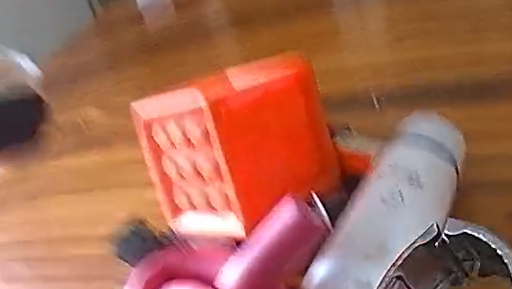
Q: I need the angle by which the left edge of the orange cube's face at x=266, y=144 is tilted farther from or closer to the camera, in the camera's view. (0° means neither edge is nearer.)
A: 37 degrees closer
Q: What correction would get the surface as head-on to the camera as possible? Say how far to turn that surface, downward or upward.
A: turn it 3 degrees down
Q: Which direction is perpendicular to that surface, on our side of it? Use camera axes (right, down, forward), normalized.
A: (0.58, -0.05, -0.81)
